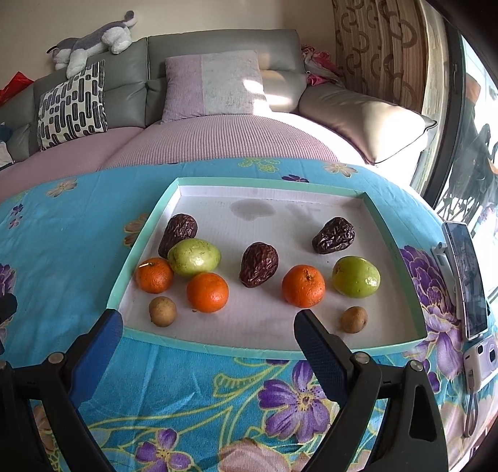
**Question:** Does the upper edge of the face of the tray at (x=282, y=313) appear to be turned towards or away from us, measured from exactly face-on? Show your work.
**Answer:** Normal (right, down, forward): x=0.04, y=-0.73, z=-0.68
Result: away from us

